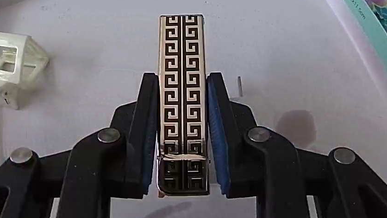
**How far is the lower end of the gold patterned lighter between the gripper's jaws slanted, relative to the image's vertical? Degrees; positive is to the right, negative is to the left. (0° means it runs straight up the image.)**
0

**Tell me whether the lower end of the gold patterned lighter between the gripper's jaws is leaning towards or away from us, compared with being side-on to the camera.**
towards

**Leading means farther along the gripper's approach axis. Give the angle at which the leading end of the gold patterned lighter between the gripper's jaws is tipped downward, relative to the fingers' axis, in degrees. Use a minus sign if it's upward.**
-43

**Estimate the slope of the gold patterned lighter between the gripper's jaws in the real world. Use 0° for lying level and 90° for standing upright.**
3°

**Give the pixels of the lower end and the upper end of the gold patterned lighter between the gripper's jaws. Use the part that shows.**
(183, 195) and (182, 15)

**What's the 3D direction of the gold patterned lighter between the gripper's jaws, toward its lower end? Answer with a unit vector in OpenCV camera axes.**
x=0.02, y=0.98, z=-0.21

